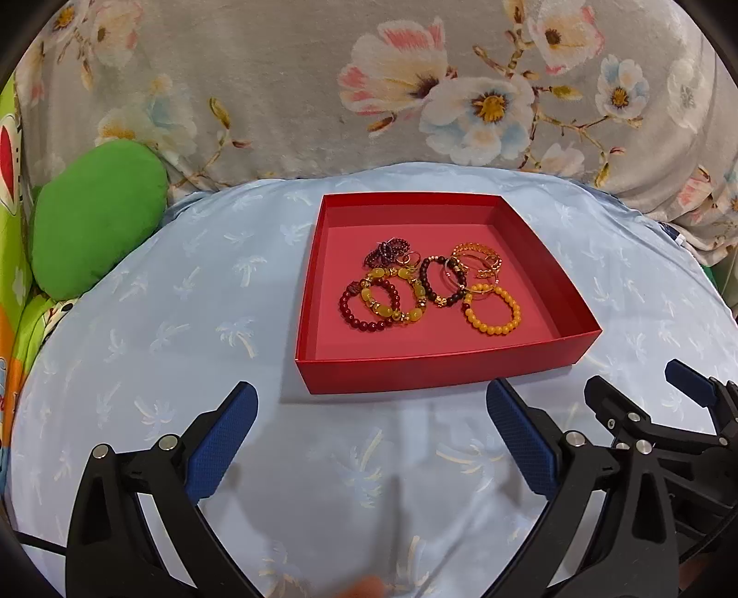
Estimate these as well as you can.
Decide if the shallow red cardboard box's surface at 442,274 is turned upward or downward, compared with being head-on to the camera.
upward
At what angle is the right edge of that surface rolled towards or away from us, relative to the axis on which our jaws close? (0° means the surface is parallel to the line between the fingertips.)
2° towards us
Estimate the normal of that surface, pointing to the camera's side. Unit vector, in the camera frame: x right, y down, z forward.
(-0.02, -0.70, -0.72)
